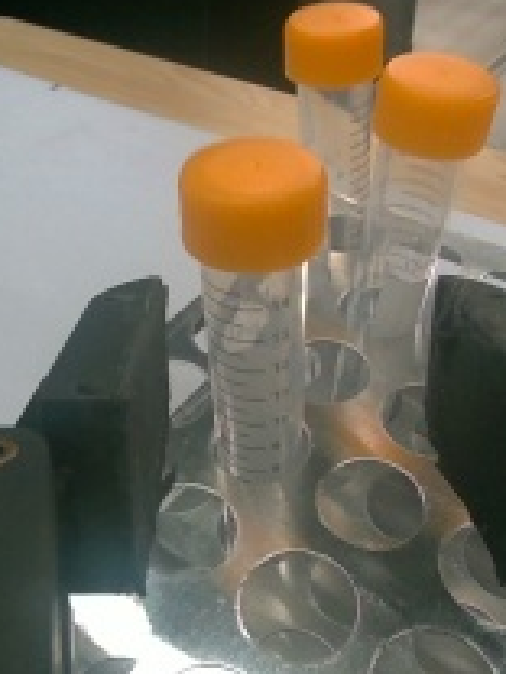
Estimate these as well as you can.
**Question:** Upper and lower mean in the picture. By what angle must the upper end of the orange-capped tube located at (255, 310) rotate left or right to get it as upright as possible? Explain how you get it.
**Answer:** Ends: upper (247, 140); lower (263, 478)
Axis, lower to upper (right, down, forward): [-0.04, -0.74, -0.67]
Up: [-0.02, -0.73, -0.69]
Result: Turn it 1 degree right

